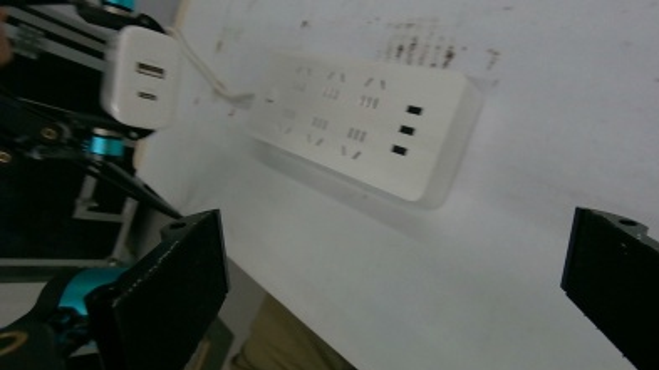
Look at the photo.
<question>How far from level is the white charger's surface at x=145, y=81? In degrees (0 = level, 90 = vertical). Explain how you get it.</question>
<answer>Normal (right, down, forward): [0.54, 0.25, -0.80]
Up: [-0.66, -0.18, -0.73]
Result: 80°</answer>
